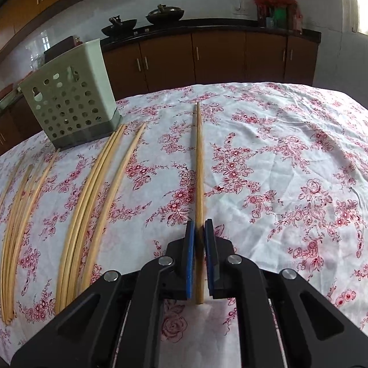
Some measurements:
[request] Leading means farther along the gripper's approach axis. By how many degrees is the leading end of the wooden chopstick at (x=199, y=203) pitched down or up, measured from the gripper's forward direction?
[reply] 34° up
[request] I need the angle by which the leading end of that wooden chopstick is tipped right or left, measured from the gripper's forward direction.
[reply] 0°
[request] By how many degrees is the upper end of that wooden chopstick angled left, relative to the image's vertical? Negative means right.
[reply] 0
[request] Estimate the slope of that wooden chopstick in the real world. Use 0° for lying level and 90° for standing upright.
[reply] 0°
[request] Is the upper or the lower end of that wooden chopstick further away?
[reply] upper
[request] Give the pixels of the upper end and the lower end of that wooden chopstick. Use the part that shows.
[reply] (x=199, y=102) and (x=199, y=304)
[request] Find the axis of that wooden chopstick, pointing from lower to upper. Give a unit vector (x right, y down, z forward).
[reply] x=0.06, y=-0.76, z=0.64
